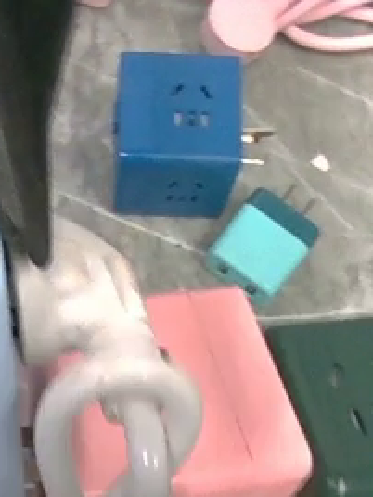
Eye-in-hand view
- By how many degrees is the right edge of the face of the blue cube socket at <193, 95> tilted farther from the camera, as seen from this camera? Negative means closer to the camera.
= 9
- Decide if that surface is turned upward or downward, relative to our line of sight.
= Upward
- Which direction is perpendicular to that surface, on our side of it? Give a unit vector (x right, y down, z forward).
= [0.13, -0.39, -0.91]
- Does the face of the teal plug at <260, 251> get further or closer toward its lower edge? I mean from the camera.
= Closer
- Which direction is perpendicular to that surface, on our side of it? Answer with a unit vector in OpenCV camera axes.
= [0.05, -0.27, -0.96]
